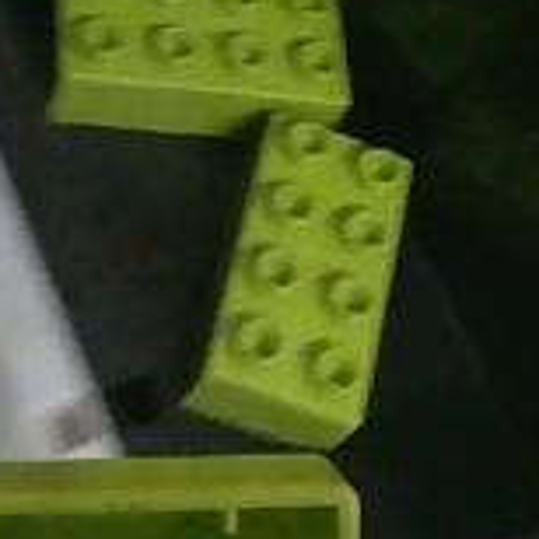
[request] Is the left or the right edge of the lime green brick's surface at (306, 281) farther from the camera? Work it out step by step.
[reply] Normal (right, down, forward): (0.35, -0.42, -0.84)
Result: right
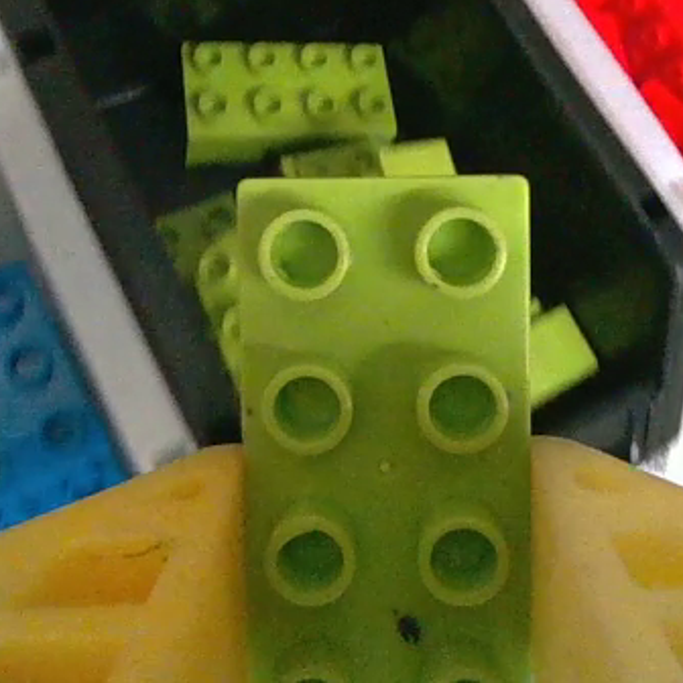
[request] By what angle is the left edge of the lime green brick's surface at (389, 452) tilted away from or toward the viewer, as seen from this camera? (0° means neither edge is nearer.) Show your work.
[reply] Normal (right, down, forward): (-0.08, 0.17, -0.98)
Result: 1 deg away
